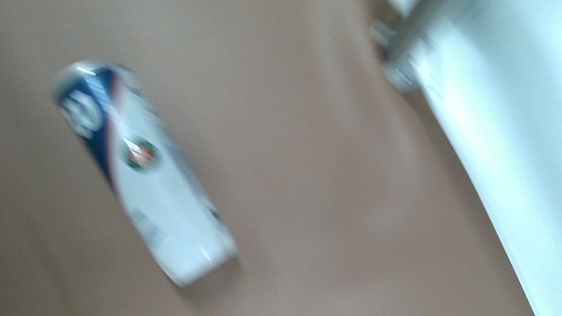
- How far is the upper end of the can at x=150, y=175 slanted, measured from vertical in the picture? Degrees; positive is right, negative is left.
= -32
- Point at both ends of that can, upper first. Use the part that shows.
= x=80, y=61 and x=209, y=271
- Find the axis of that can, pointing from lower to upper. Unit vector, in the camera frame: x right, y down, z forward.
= [-0.48, -0.88, 0.01]
